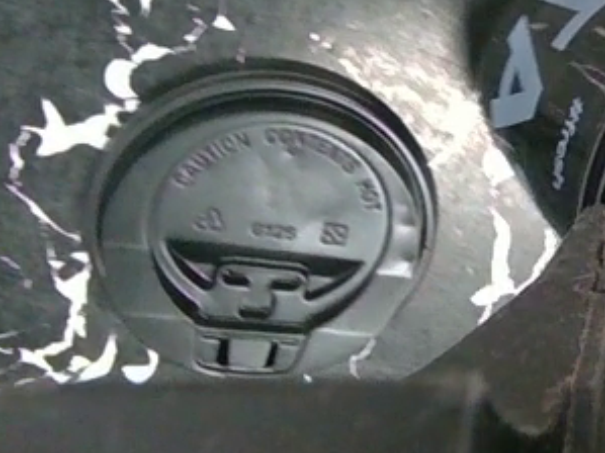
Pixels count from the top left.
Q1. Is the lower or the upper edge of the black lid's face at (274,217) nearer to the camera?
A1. upper

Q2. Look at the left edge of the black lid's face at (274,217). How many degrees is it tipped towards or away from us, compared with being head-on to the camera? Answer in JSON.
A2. {"direction": "away", "degrees": 1}

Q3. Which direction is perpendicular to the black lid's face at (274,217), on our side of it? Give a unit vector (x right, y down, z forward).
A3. x=0.00, y=0.43, z=-0.91

